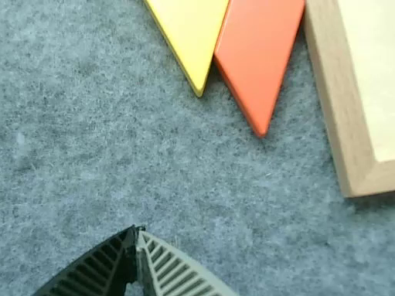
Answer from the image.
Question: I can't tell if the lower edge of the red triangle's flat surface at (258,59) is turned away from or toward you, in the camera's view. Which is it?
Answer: toward

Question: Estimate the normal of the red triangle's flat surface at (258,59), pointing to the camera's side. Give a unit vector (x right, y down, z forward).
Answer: [0.01, -0.14, -0.99]

